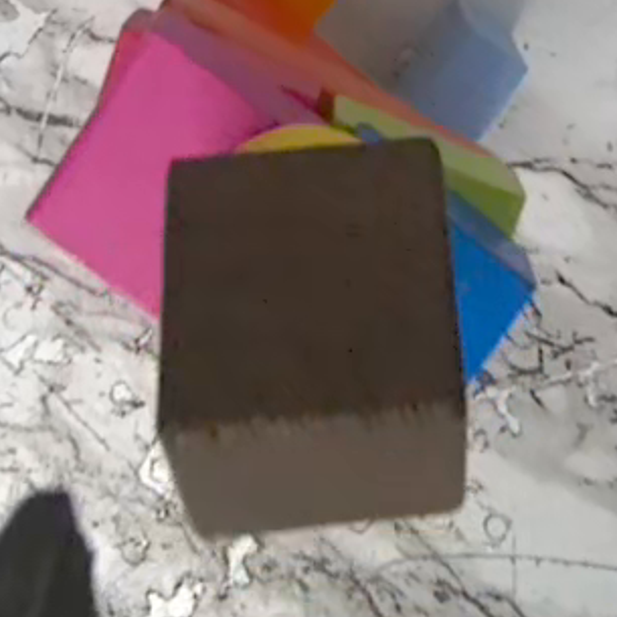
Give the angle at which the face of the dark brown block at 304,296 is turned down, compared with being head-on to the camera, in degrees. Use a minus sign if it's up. -21
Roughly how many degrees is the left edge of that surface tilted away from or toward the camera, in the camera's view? Away by 6°.
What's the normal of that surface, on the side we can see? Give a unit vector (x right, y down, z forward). [-0.09, -0.35, -0.93]
